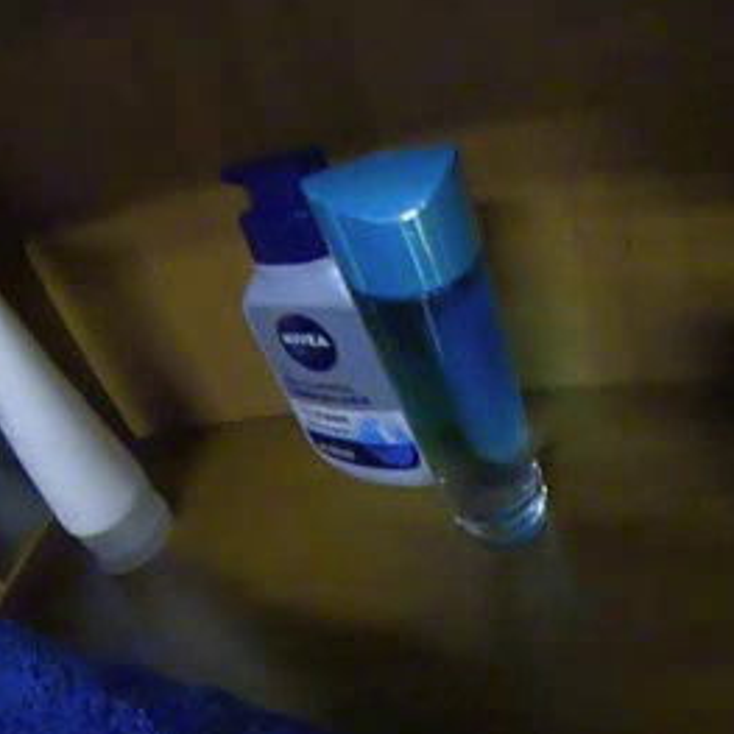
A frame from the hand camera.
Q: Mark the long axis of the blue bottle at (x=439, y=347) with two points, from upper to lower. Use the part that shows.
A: (x=375, y=152) and (x=515, y=544)
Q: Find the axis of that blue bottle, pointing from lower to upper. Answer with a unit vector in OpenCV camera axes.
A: x=-0.32, y=-0.74, z=-0.59
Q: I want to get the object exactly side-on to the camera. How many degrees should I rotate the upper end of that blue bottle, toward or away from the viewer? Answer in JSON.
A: {"turn": "away", "degrees": 40}
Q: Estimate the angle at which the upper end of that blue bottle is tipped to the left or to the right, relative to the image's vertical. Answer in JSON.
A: {"direction": "left", "degrees": 20}
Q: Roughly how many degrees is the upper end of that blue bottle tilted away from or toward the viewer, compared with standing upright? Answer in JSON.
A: {"direction": "toward", "degrees": 6}
